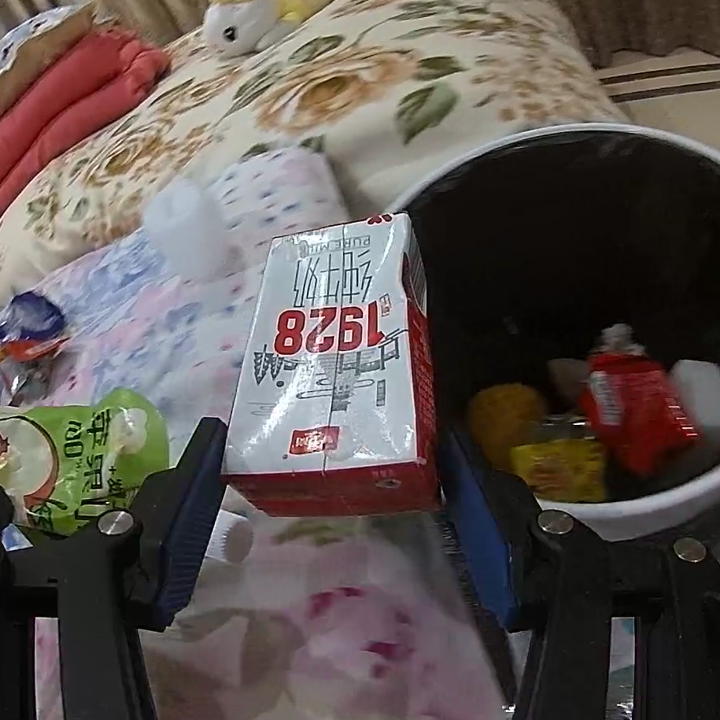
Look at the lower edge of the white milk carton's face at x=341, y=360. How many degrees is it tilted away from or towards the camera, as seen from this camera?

towards the camera by 34°

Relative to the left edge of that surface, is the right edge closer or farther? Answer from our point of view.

closer

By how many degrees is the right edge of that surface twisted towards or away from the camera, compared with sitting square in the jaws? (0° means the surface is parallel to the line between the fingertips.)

towards the camera by 16°

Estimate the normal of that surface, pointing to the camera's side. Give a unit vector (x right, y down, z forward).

[-0.22, -0.55, -0.81]

